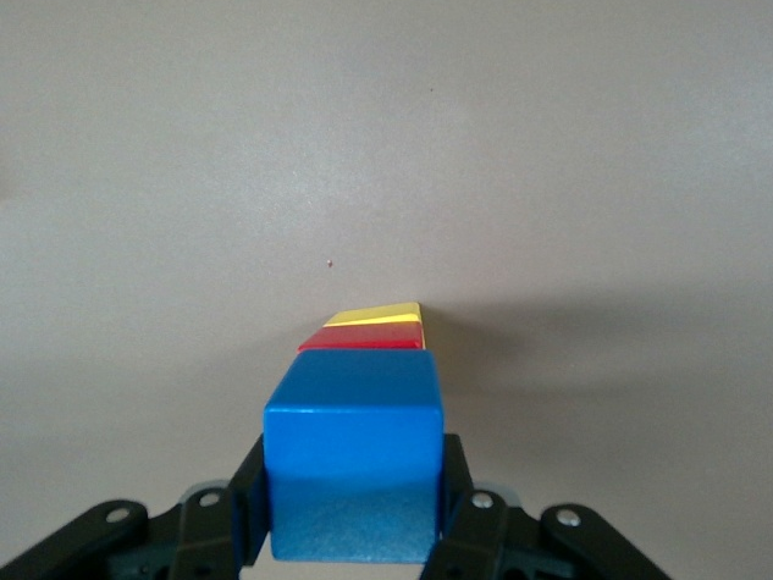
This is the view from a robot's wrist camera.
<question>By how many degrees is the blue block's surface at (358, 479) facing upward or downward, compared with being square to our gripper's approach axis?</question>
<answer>Downward by 2 deg.</answer>
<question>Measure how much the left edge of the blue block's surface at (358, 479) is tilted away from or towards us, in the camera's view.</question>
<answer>Away from us by 4 deg.</answer>
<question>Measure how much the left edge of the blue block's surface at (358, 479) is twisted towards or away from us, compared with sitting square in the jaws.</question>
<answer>0 deg.</answer>
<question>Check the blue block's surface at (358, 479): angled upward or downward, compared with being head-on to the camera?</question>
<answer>Downward.</answer>
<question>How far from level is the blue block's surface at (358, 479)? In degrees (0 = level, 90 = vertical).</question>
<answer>4 deg.</answer>
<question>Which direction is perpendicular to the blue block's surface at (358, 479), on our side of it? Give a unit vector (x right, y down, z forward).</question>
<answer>(0.00, 0.15, -0.99)</answer>
